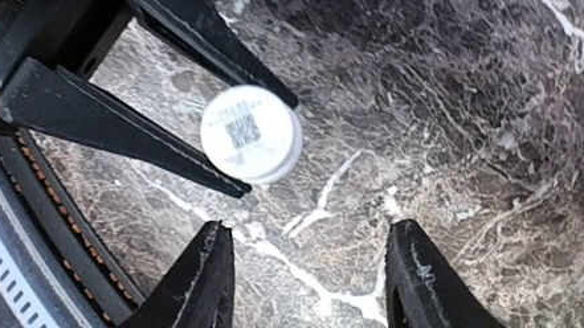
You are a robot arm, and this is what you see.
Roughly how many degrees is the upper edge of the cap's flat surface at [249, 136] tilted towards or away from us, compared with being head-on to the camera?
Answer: Away from us by 6 degrees.
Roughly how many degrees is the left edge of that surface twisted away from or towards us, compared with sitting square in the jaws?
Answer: Towards us by 2 degrees.
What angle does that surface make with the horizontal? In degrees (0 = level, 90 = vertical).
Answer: 12 degrees.
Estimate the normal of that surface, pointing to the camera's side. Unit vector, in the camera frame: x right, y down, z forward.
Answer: [-0.01, -0.05, -1.00]
